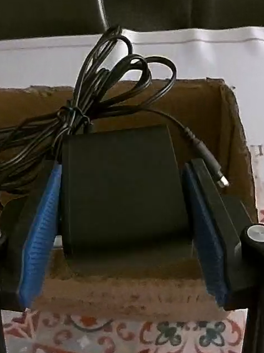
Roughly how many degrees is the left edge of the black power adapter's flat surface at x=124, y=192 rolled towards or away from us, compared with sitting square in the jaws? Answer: 2 degrees away
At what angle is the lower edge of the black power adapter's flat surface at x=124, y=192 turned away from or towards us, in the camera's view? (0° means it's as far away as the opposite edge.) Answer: 28 degrees towards
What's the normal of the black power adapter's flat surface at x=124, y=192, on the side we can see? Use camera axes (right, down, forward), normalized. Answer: [-0.01, -0.52, -0.86]
